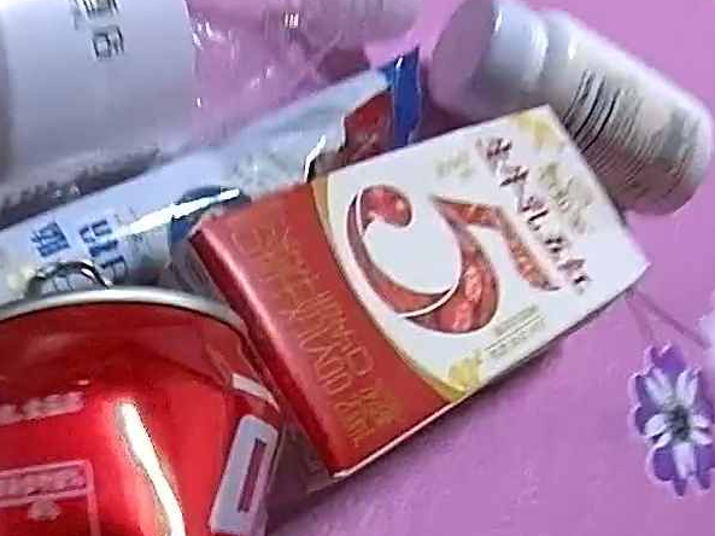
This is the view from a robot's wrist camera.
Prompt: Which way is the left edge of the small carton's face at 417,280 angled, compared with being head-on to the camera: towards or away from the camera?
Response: towards

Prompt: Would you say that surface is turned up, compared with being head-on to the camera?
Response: yes

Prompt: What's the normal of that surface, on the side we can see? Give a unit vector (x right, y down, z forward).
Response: x=0.47, y=-0.41, z=-0.78

